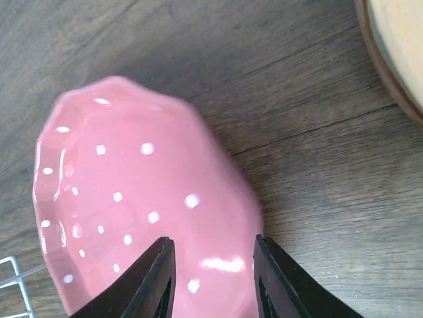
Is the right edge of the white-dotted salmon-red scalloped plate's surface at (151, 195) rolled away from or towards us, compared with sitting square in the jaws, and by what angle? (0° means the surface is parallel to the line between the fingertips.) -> 26 degrees towards
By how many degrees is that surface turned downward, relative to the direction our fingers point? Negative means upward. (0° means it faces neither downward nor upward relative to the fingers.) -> -18
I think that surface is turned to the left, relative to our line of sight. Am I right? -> yes
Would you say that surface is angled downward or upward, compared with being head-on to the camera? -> down
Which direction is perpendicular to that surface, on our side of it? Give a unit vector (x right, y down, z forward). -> [-0.45, 0.10, -0.89]
